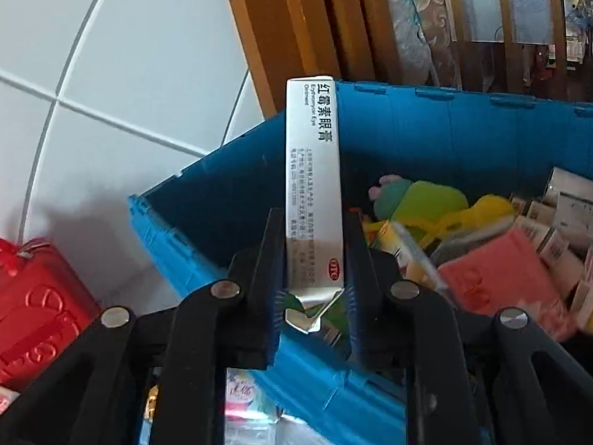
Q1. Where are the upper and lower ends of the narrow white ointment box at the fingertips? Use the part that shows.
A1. column 311, row 76 and column 314, row 308

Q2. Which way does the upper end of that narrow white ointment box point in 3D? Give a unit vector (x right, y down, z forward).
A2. (0.00, -0.99, 0.14)

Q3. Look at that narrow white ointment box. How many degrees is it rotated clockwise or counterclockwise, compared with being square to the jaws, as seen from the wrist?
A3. 1 degree counterclockwise

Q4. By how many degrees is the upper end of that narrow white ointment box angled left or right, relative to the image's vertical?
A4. 1 degree left

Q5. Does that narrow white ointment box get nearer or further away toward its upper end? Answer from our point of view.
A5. Further away

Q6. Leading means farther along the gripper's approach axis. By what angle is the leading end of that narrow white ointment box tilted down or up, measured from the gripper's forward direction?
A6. 52 degrees up

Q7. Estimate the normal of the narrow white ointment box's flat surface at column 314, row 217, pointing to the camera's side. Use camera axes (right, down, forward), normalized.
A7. (-0.01, -0.15, -0.99)

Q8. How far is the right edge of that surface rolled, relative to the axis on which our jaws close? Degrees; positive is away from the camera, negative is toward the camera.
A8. 1

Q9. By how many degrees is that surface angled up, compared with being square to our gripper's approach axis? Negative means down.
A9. 39

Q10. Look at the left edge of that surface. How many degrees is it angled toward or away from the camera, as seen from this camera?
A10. 2 degrees toward the camera

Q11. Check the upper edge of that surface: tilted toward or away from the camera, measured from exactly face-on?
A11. Away from the camera

